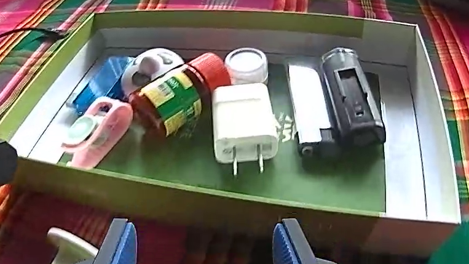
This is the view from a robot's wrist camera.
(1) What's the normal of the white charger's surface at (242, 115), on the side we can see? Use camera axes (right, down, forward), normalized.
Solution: x=-0.05, y=-0.65, z=-0.76
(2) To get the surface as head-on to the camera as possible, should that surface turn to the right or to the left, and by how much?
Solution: turn it 3° right
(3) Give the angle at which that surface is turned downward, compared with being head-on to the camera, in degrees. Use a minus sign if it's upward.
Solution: -43
